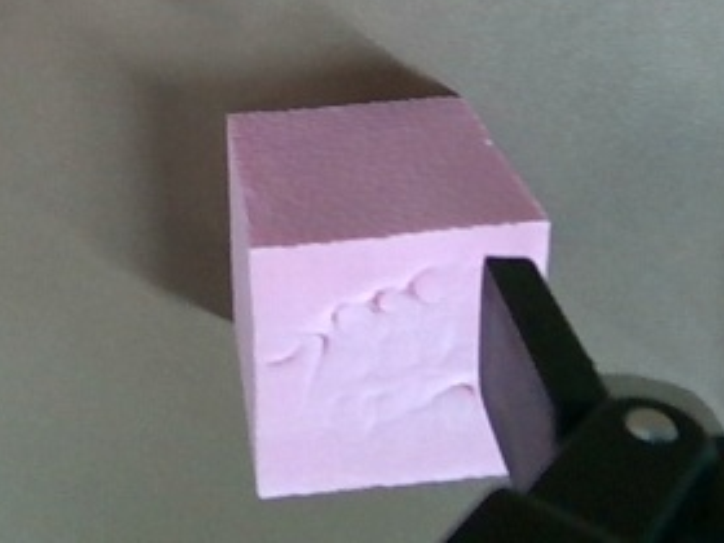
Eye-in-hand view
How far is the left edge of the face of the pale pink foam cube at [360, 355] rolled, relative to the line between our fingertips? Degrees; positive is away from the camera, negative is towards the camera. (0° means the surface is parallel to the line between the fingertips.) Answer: -6
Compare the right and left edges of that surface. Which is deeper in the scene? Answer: Right.
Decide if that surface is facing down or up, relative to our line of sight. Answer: Down.
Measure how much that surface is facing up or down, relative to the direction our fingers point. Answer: 9 degrees down.
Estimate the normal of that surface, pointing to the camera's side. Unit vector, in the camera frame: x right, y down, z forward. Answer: x=0.20, y=0.54, z=-0.82
